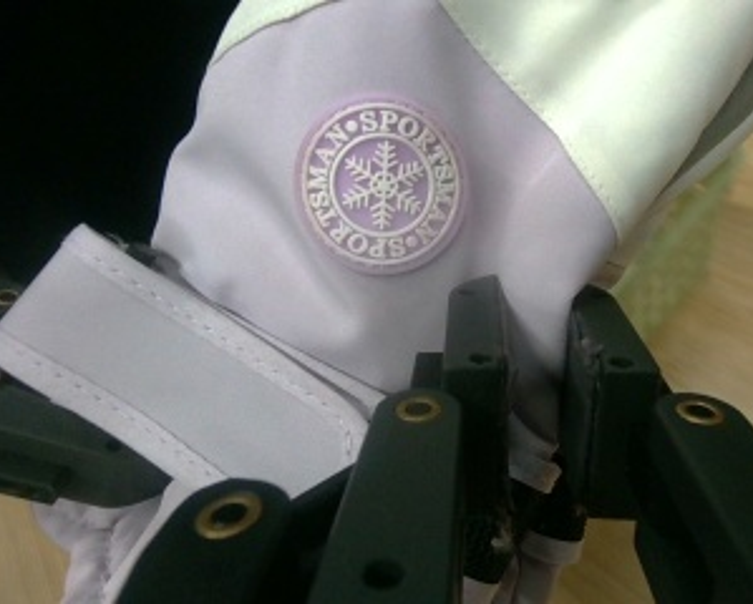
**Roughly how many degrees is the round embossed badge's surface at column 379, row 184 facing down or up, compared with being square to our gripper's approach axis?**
up by 13°

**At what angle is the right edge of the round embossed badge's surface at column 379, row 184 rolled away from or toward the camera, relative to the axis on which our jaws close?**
away by 1°

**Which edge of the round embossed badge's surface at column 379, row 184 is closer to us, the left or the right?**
right

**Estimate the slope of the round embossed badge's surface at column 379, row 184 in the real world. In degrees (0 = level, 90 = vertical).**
44°

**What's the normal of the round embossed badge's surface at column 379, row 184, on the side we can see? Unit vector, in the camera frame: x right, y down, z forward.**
[-0.16, 0.09, -0.98]

